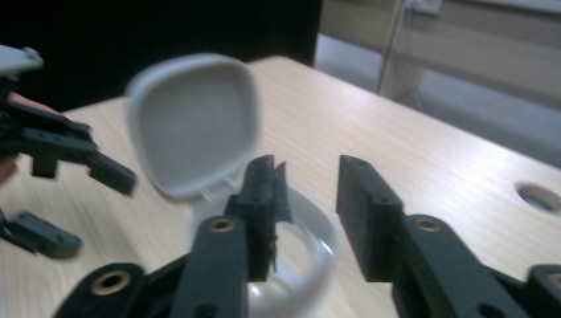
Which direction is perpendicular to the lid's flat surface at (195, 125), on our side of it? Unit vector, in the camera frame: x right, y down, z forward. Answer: x=0.70, y=0.49, z=-0.52
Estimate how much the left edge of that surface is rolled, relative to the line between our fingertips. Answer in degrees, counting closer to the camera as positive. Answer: 44
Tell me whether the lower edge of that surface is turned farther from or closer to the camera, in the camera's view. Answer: Farther.
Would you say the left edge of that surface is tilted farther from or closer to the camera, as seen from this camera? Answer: Closer.
